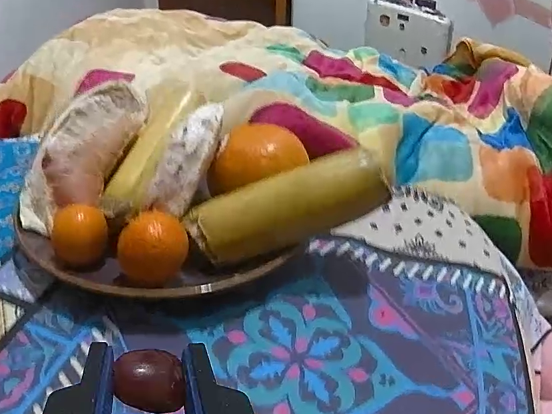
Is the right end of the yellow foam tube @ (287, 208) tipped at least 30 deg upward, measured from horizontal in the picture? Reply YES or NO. NO
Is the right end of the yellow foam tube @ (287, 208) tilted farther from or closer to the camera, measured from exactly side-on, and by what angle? 7 deg farther
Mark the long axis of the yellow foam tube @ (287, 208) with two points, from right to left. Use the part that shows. (381, 171) and (192, 245)
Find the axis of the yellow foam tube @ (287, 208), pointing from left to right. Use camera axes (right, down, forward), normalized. [0.93, -0.36, 0.09]
